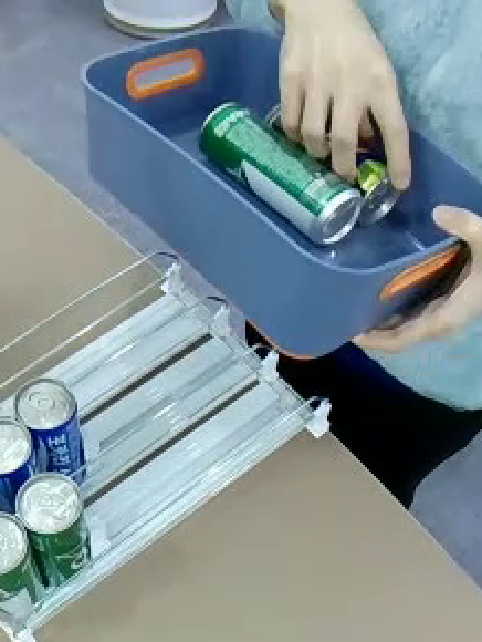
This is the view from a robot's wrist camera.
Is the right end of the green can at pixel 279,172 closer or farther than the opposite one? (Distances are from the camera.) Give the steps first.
Ends: right 349,230; left 207,117
Axis, left to right (right, down, forward): [0.66, 0.64, -0.39]
Result: Closer
